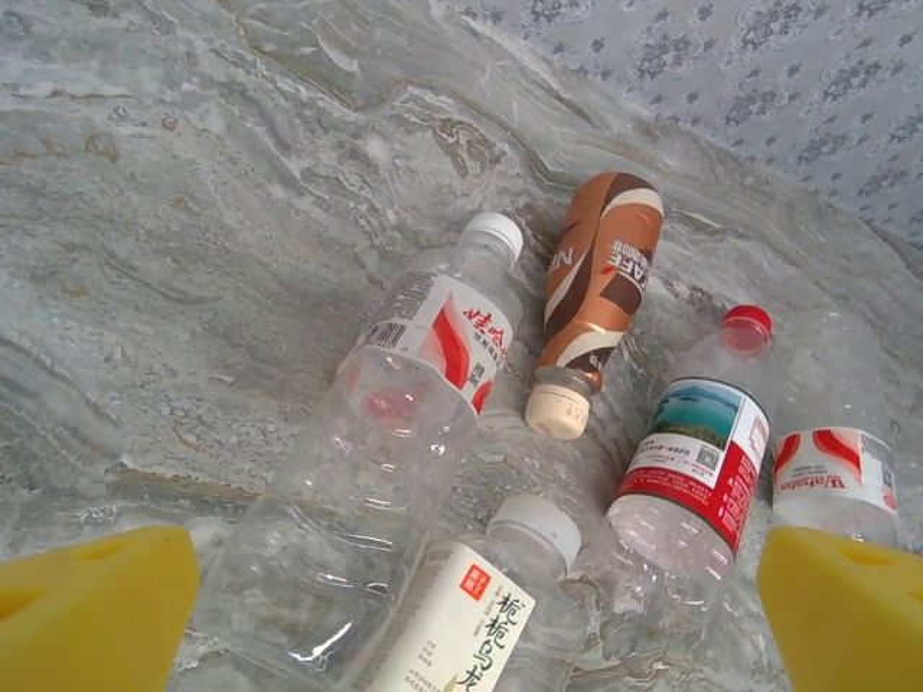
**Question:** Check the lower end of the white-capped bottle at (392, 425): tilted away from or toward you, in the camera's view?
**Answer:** toward me

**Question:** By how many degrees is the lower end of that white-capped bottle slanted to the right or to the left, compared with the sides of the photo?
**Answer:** 27° to the left

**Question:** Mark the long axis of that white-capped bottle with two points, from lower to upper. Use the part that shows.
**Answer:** (266, 669) and (501, 214)

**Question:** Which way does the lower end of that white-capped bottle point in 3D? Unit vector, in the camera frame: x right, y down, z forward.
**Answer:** (-0.36, 0.75, -0.55)

